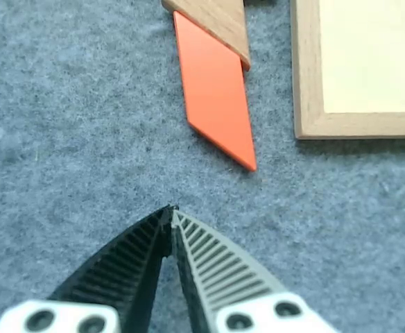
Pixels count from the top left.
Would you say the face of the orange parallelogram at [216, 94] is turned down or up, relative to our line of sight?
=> up
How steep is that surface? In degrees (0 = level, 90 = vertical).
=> 1°
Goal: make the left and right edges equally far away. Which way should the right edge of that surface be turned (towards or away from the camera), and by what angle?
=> turn it 4° towards the camera
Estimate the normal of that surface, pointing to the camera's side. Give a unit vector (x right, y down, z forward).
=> x=0.02, y=-0.07, z=-1.00
